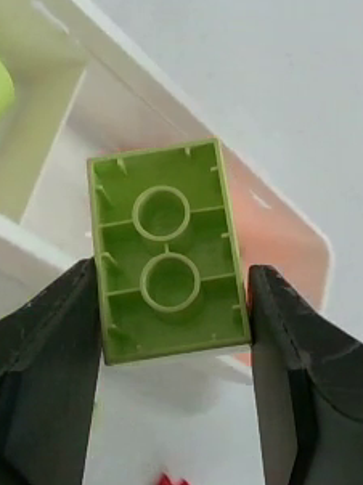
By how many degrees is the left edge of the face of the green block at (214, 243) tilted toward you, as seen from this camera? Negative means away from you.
-4

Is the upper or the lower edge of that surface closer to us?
Lower.

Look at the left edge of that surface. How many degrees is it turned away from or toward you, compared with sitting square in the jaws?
4 deg away.

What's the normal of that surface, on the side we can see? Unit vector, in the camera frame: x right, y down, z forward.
(-0.13, -0.16, -0.98)

